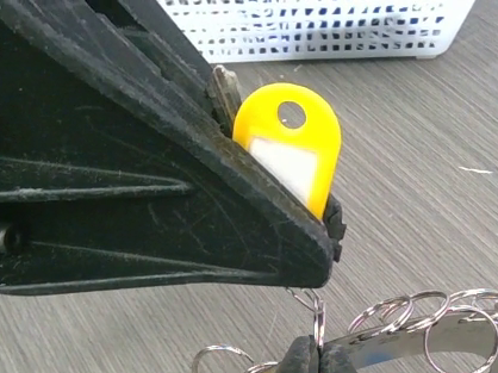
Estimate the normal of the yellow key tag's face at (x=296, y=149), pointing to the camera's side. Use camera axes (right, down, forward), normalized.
[-0.25, 0.46, -0.85]
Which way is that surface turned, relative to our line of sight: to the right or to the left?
Left
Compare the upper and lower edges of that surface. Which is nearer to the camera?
Upper
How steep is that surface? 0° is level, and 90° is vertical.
69 deg
